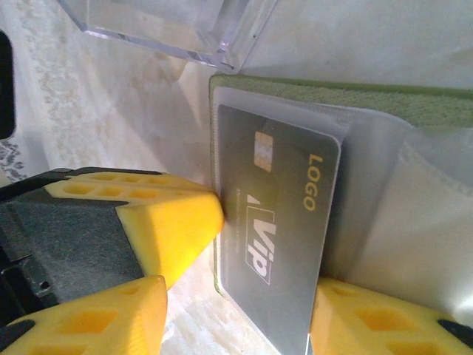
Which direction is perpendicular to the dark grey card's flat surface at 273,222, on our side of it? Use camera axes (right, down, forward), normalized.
[-0.82, 0.20, -0.54]
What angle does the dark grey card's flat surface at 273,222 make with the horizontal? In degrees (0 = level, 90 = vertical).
6 degrees
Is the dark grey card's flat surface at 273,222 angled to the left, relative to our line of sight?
yes
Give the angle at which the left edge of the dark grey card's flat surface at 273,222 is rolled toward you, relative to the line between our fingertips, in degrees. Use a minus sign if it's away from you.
-55
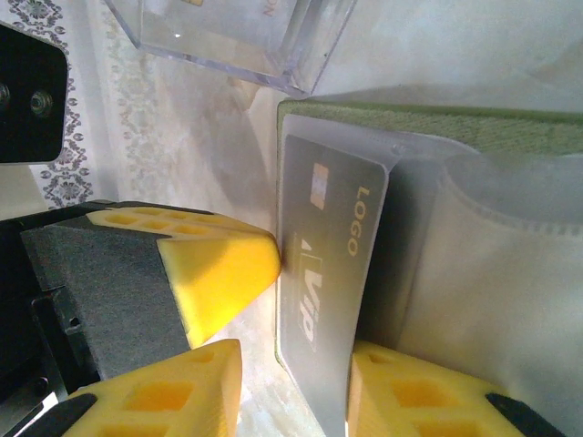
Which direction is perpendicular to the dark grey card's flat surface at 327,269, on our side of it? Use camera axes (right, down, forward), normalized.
[-0.92, 0.08, -0.39]
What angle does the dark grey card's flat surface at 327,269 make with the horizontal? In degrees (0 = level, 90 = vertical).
9 degrees
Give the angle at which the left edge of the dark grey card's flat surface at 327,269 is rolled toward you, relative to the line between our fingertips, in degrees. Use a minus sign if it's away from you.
-66
